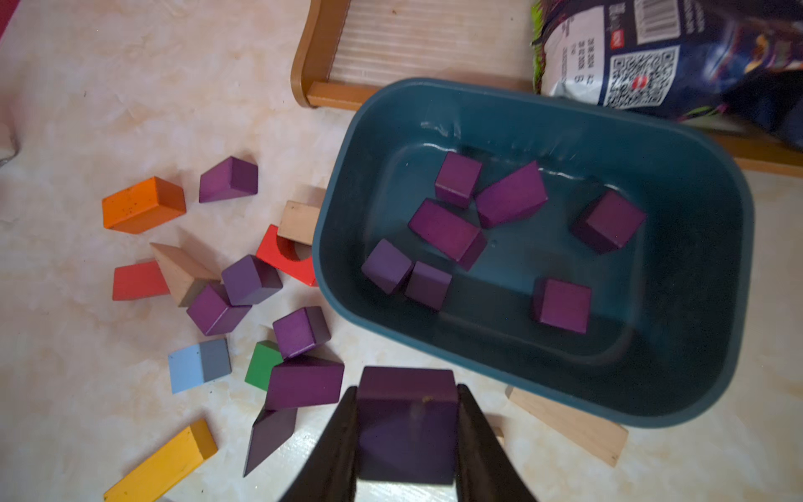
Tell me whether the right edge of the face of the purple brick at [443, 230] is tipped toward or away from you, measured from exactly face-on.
toward

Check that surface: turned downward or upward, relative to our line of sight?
up

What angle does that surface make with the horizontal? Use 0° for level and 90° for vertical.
20°

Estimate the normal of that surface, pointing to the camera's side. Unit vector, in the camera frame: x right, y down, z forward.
[-0.45, -0.28, -0.85]

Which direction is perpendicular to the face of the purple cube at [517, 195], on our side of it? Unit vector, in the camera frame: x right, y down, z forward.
[-0.75, -0.02, -0.66]

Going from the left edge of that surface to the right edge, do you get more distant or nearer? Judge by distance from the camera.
nearer

